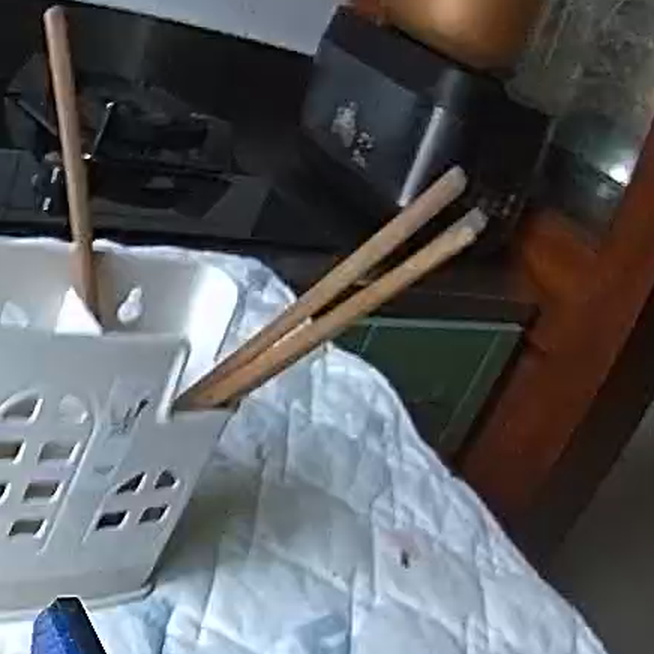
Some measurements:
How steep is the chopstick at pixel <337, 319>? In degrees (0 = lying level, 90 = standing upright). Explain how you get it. Ends: right <487, 218>; left <182, 416>
Axis, left to right (right, down, forward): [0.79, -0.49, -0.36]
Up: [0.41, -0.83, -0.37]
Result: 60°
